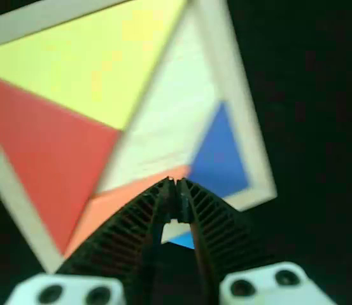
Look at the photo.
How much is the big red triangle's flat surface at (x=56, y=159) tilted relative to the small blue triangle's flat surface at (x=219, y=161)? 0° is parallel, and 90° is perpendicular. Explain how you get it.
Normal (right, down, forward): [0.08, 0.23, -0.97]
Other normal: [0.08, 0.24, -0.97]
Result: 0°
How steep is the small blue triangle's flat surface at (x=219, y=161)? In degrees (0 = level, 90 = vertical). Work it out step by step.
Normal (right, down, forward): [0.08, 0.24, -0.97]
Up: [0.09, 0.24, -0.97]
Result: 1°
